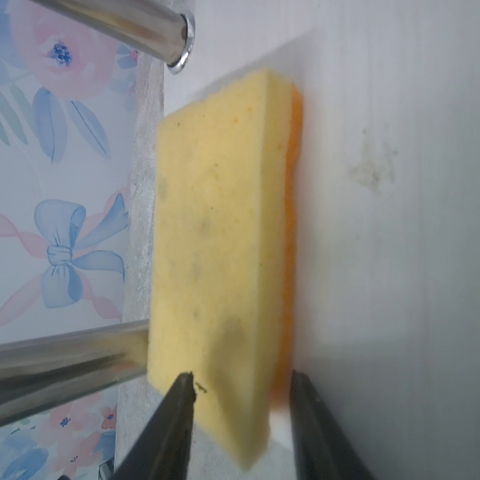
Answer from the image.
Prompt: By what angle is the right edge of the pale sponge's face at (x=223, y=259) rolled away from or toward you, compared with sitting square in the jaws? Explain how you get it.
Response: Normal (right, down, forward): [-0.70, -0.03, -0.71]
Line between the fingertips: [1.00, 0.00, 0.00]
Result: 45° toward me

